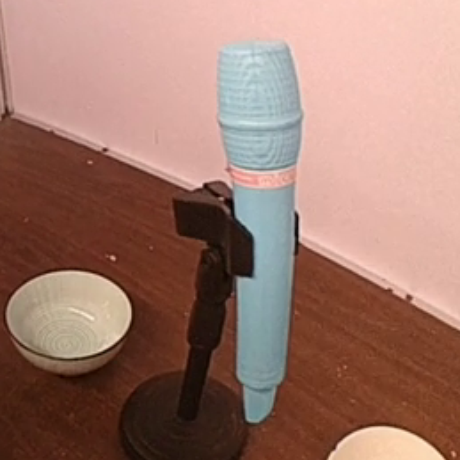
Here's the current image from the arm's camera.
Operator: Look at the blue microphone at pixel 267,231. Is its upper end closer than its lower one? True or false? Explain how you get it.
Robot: Ends: upper 256,41; lower 257,422
Axis, lower to upper (right, down, forward): [-0.03, -0.89, -0.46]
Result: True
